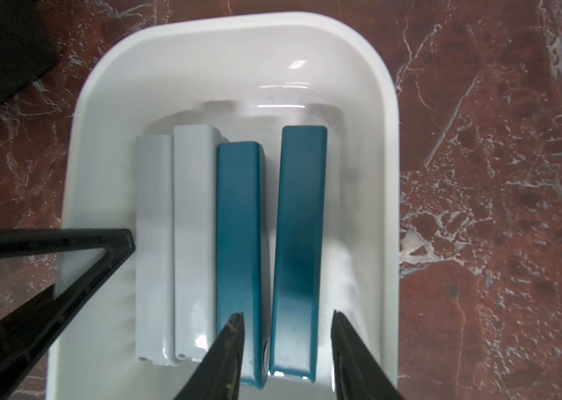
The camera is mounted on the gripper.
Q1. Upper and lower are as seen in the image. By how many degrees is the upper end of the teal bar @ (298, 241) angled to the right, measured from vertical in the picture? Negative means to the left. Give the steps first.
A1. Ends: upper (304, 125); lower (291, 379)
Result: 3

